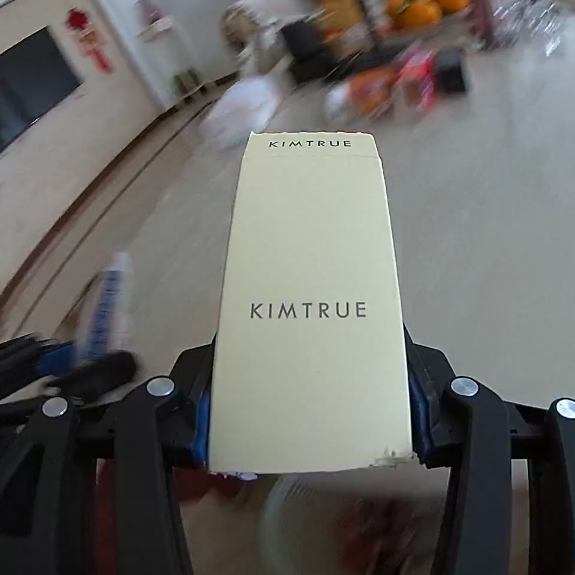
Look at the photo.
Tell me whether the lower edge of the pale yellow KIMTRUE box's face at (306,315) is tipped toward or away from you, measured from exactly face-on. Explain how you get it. Normal (right, down, forward): x=-0.08, y=-0.45, z=-0.89
Result: Toward.
